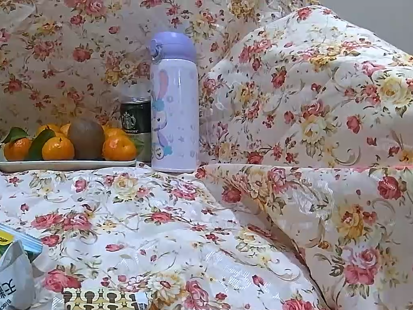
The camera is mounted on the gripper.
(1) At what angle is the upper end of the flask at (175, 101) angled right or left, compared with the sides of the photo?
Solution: left by 2°
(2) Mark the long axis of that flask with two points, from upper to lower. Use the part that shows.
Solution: (171, 31) and (175, 172)
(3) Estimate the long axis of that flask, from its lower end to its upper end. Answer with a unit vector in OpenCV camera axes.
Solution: (0.04, -1.00, -0.03)
